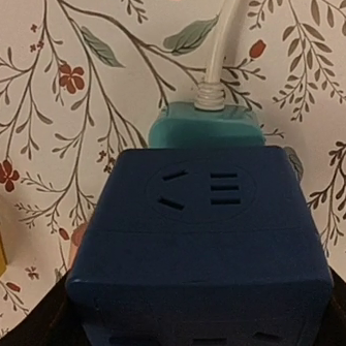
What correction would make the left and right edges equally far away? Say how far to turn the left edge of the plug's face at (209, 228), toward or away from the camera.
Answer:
0 degrees
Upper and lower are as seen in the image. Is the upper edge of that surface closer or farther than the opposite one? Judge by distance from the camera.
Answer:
farther
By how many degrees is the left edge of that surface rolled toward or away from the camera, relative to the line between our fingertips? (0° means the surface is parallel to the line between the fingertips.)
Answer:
0 degrees
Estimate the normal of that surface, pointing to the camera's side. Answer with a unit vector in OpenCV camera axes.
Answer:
[-0.05, -0.83, -0.55]
